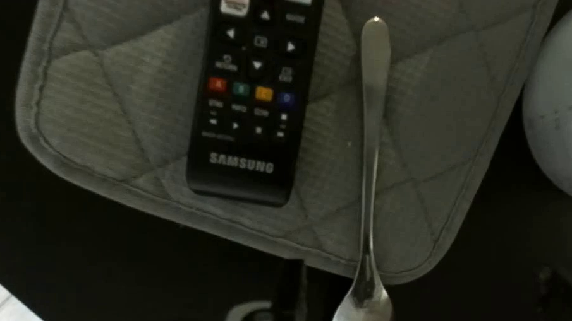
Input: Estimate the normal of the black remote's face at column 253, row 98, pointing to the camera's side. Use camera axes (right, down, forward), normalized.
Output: (0.02, 0.03, -1.00)
